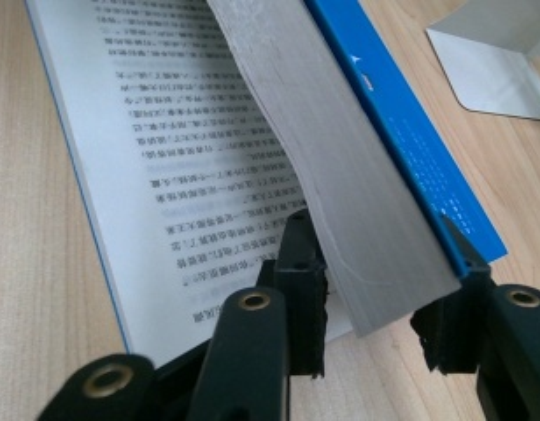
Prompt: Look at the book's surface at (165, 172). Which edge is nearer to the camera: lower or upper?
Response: Lower.

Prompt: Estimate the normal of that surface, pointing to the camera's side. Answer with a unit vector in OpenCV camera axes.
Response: [0.28, -0.45, -0.85]

